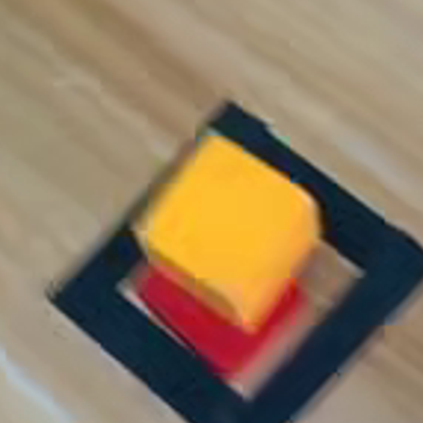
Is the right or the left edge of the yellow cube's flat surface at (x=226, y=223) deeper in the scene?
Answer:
the left edge
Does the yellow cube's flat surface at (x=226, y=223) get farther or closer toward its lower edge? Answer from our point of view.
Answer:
closer
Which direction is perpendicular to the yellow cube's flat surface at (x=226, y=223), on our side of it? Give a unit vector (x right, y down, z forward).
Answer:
x=-0.17, y=-0.36, z=-0.92
